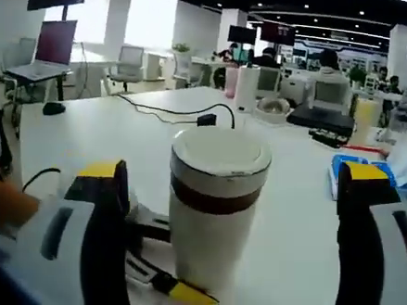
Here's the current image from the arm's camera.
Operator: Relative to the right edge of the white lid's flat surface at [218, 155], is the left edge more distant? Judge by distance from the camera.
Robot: no
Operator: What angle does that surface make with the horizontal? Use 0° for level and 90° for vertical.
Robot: 6 degrees
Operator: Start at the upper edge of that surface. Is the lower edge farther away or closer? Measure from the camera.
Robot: closer
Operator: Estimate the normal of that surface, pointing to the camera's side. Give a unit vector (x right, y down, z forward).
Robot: [0.10, -0.79, -0.60]
